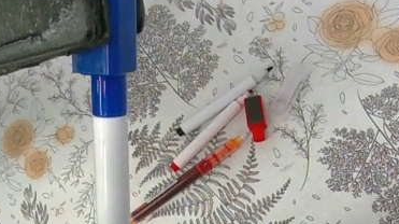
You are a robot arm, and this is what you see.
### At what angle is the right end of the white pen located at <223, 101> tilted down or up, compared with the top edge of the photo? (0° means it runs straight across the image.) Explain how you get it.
Ends: right <270, 67>; left <178, 134>
Result: up by 36°

